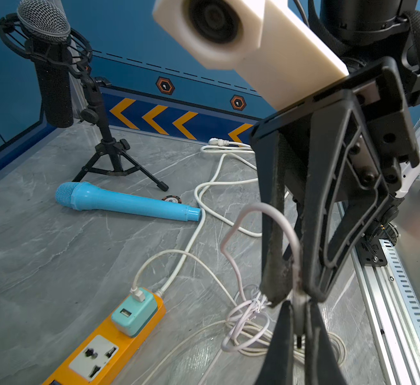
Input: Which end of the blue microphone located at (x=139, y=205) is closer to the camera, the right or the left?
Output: the right end
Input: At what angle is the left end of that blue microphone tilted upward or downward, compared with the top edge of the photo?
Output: 9° upward
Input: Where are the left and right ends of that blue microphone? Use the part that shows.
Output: (x=55, y=191) and (x=200, y=215)
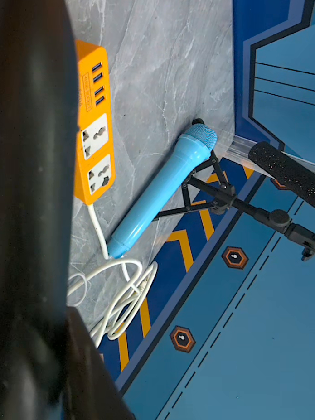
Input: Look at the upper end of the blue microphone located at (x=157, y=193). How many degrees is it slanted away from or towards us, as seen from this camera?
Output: 12° away from us
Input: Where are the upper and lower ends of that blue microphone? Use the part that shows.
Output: (x=208, y=127) and (x=110, y=255)
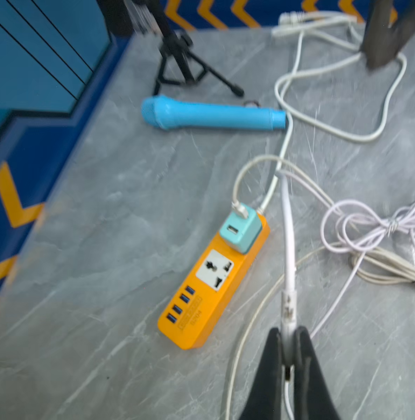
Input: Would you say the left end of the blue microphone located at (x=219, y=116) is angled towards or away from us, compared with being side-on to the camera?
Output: away from us
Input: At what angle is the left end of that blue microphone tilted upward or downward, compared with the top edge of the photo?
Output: 4° upward
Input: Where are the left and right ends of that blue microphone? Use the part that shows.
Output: (x=141, y=110) and (x=285, y=121)
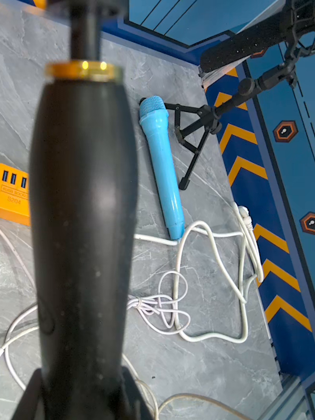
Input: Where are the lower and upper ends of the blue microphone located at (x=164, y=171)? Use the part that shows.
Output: (x=178, y=241) and (x=148, y=96)
